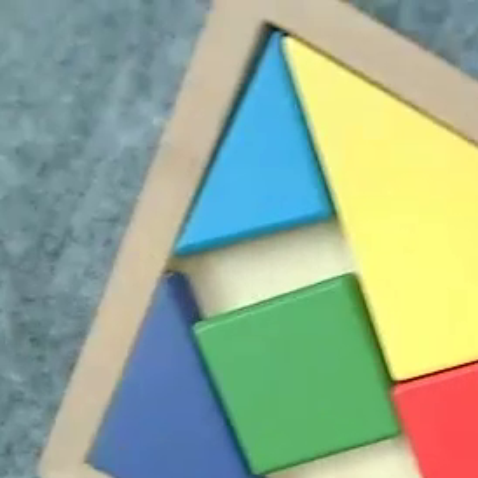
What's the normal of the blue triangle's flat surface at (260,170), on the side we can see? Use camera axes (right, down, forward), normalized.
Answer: x=-0.43, y=0.08, z=-0.90
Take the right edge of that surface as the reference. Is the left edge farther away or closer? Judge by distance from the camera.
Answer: farther away
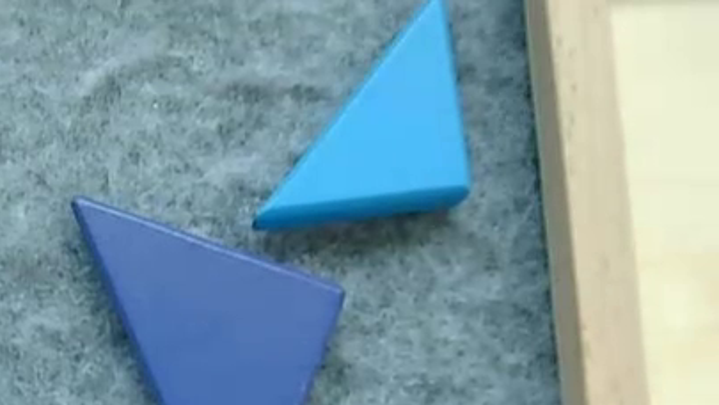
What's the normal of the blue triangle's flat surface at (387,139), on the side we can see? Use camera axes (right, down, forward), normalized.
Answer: x=0.17, y=-0.34, z=-0.93
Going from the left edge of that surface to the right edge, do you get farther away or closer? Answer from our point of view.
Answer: farther away
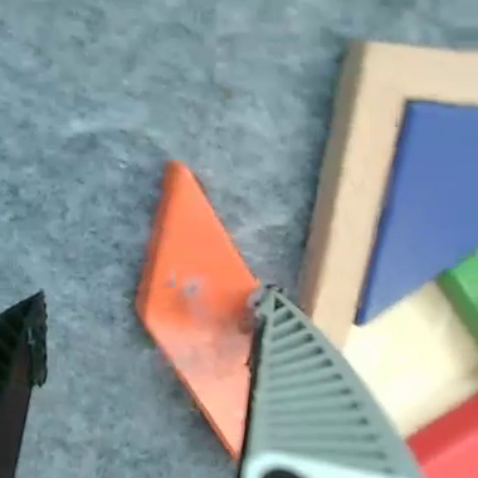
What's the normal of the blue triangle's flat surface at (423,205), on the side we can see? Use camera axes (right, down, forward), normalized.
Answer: x=0.29, y=0.27, z=-0.92
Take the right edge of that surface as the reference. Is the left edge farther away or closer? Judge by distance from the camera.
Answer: closer
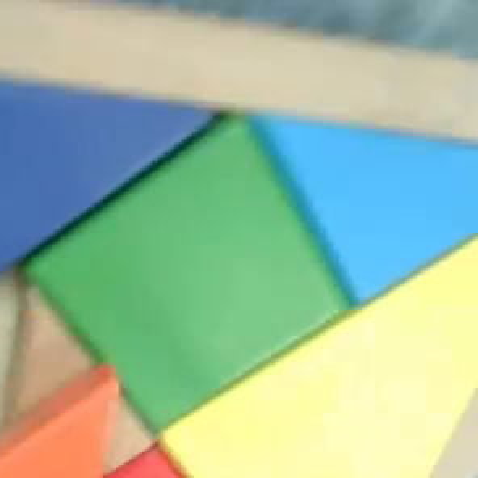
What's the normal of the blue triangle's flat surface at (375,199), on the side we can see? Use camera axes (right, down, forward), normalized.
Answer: x=0.36, y=0.30, z=-0.89
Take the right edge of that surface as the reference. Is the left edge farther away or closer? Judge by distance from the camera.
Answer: closer
